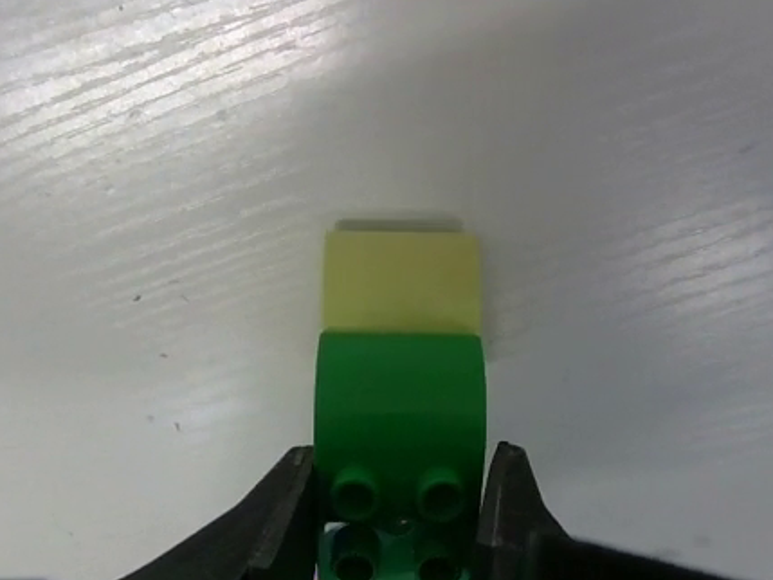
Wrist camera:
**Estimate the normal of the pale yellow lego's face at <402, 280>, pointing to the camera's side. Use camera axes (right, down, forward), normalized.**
x=0.04, y=-0.23, z=-0.97

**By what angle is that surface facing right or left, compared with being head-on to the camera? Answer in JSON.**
{"direction": "right", "degrees": 3}

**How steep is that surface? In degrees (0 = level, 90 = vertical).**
36 degrees

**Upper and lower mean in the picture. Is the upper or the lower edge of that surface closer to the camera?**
lower

